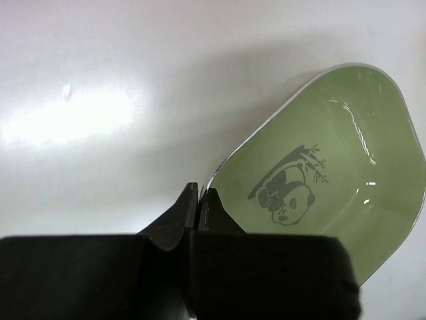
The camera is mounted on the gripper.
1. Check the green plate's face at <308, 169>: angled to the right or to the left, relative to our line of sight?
To the right
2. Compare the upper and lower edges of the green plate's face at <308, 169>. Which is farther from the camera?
The lower edge
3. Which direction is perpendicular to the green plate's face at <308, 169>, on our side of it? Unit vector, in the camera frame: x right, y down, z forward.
(0.19, 0.18, -0.96)
